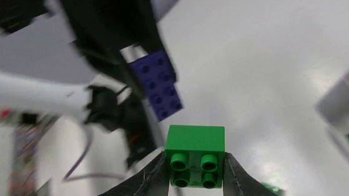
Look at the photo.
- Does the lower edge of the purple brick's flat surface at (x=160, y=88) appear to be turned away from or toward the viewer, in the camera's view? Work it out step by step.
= Normal (right, down, forward): x=0.39, y=0.21, z=-0.89
Result: Away.
